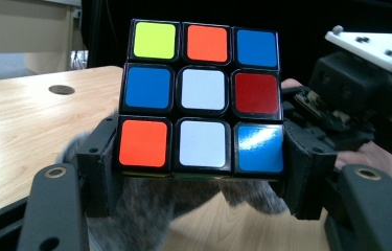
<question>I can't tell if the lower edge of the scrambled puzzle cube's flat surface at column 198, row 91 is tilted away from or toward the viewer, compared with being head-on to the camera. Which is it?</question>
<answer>toward</answer>
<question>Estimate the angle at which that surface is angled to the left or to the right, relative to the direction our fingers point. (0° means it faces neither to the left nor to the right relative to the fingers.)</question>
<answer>1 degree left</answer>
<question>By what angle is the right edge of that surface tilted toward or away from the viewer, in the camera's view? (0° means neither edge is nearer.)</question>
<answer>6 degrees away</answer>
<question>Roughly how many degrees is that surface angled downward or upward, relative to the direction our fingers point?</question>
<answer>30 degrees up</answer>
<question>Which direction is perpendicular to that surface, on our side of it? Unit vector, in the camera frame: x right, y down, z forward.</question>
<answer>(0.10, -0.21, -0.97)</answer>
